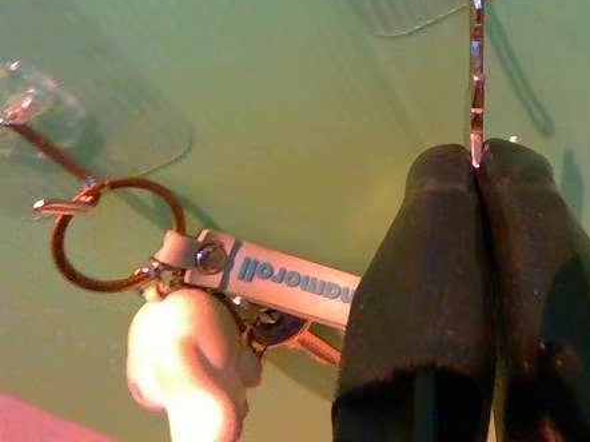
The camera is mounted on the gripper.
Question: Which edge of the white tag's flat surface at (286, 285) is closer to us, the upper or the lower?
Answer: The upper edge

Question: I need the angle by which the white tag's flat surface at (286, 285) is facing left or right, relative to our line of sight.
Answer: Right by 20 degrees

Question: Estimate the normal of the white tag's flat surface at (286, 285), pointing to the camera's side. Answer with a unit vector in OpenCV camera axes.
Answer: (0.35, 0.07, -0.93)

